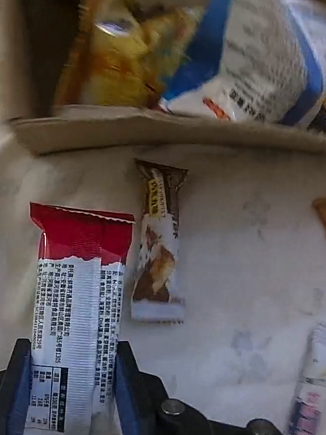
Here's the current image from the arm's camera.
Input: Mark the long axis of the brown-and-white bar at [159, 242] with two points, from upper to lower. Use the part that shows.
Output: [162, 161] and [151, 323]
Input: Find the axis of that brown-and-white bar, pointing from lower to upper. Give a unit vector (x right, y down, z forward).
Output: (0.06, -0.92, 0.38)
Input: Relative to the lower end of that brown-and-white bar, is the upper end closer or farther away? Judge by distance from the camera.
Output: Farther away
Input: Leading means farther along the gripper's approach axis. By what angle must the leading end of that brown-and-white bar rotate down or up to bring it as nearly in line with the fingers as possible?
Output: Turn it down by 65°
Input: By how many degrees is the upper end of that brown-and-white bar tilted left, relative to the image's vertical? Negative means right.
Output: -4
